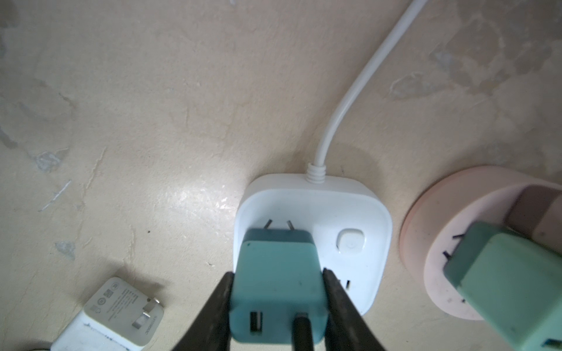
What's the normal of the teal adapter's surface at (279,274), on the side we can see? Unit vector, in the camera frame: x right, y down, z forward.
[0.03, -0.94, -0.35]
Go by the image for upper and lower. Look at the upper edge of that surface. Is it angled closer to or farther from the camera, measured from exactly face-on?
farther
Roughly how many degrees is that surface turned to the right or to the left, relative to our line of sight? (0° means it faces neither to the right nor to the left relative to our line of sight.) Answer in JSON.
{"direction": "right", "degrees": 3}
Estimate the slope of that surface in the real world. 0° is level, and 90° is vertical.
89°
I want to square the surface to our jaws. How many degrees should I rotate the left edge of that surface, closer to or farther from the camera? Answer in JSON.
{"turn": "farther", "degrees": 1}
